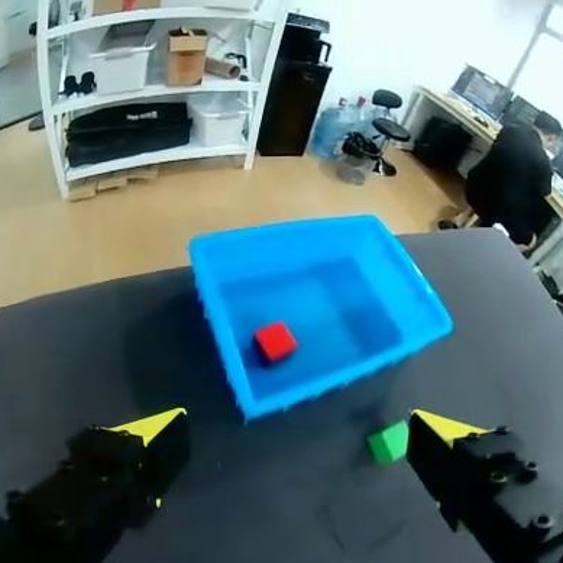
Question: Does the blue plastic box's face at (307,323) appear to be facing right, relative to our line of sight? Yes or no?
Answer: yes

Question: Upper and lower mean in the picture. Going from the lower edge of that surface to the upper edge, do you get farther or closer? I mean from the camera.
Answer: farther

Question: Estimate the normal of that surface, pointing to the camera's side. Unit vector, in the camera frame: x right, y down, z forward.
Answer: (0.22, -0.59, -0.78)

